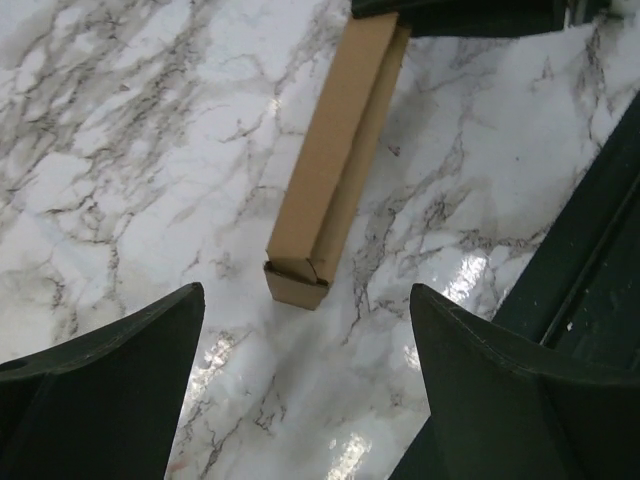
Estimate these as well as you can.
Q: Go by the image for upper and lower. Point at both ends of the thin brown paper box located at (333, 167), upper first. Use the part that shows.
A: (383, 9) and (290, 304)
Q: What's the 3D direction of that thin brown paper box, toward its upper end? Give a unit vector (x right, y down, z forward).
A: [0.28, -0.91, 0.29]
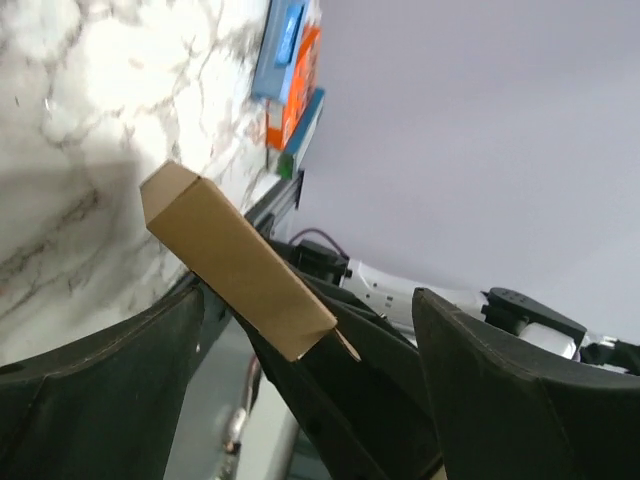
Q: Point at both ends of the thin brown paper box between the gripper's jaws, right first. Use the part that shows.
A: (319, 343) and (148, 177)
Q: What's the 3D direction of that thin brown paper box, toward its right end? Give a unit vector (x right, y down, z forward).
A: [0.58, 0.68, 0.44]
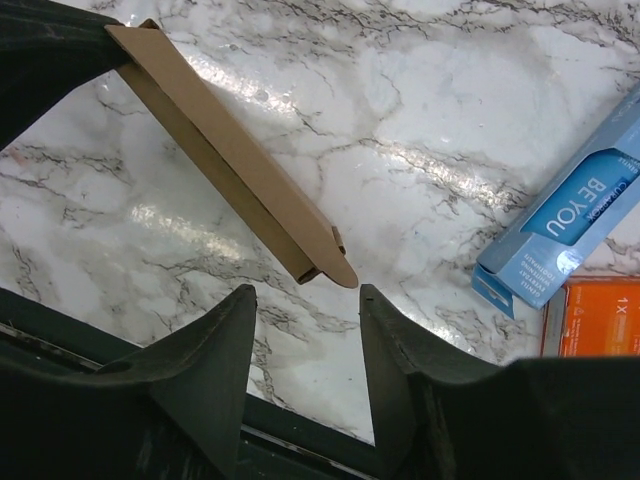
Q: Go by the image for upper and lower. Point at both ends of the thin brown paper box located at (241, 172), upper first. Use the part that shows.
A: (111, 22) and (347, 294)
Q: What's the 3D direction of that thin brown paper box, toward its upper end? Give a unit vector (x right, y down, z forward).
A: [-0.65, -0.75, -0.13]
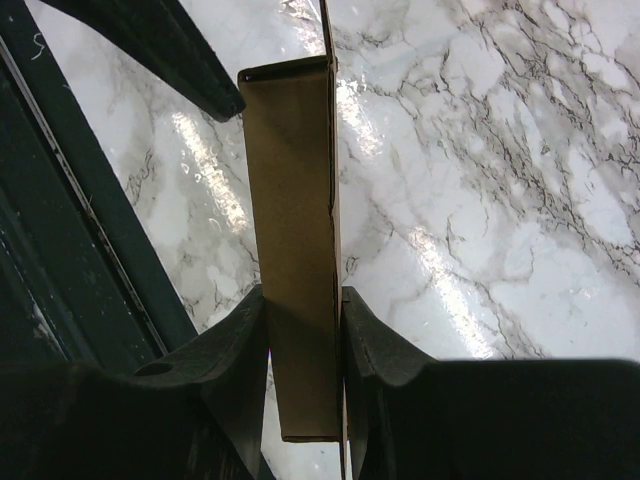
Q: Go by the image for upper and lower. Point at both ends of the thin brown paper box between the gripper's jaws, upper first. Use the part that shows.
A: (283, 1) and (310, 443)
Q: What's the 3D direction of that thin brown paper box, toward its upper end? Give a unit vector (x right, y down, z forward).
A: [-0.04, -0.93, -0.35]
